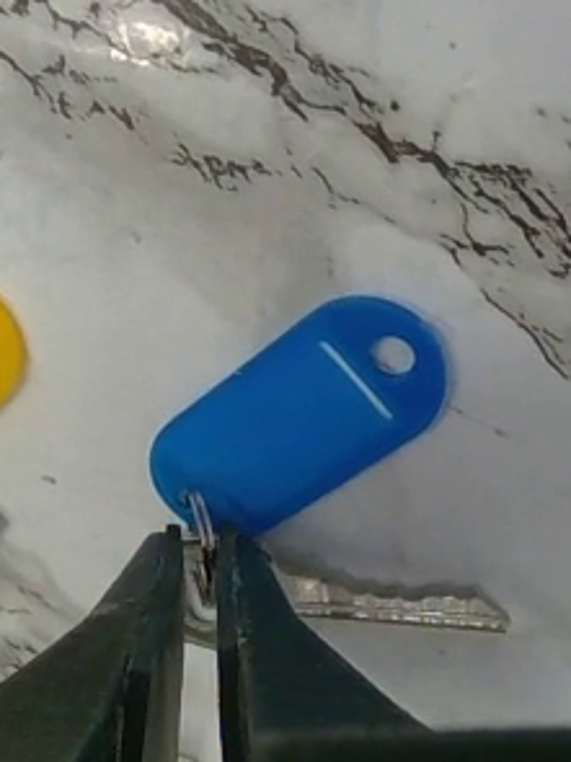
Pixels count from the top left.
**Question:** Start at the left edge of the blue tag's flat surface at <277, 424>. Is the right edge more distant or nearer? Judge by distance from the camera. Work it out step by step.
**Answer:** Normal (right, down, forward): [-0.28, 0.38, -0.88]
Result: nearer

